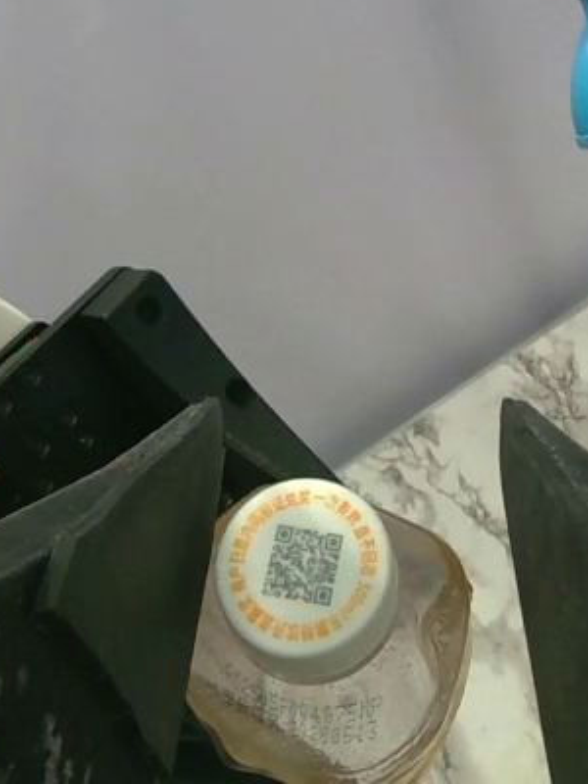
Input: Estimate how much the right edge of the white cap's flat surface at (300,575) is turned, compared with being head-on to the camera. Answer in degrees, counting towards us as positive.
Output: 8
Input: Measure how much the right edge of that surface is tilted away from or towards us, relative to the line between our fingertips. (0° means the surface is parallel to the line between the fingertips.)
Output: towards by 1 degree
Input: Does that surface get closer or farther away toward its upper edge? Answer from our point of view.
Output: farther away
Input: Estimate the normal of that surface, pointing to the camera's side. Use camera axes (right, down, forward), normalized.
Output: (-0.14, -0.37, -0.92)
